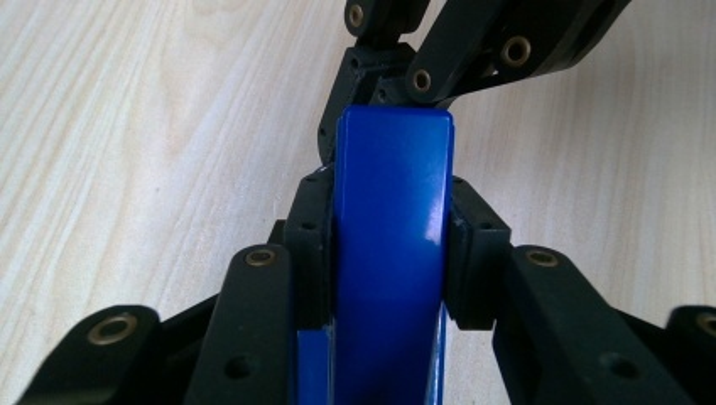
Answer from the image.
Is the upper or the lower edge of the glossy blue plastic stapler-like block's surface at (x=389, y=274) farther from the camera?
The lower edge.
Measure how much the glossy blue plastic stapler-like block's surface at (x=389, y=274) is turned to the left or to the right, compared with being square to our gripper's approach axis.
0 degrees.
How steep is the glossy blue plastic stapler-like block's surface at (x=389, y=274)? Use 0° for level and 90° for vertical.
22 degrees.
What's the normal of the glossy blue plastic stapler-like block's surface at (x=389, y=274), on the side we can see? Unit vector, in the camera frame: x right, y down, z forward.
[0.00, 0.13, -0.99]
